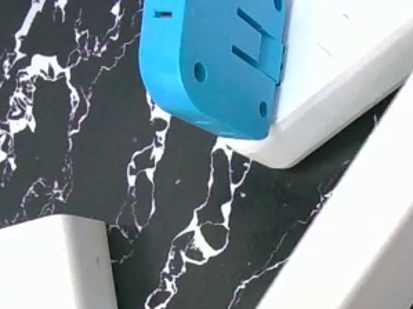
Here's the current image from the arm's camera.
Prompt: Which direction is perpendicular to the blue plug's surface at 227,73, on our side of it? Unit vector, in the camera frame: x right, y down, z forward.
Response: x=0.72, y=0.04, z=-0.69

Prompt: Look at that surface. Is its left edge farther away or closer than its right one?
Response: Closer

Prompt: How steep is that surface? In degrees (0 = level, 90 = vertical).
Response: 84°

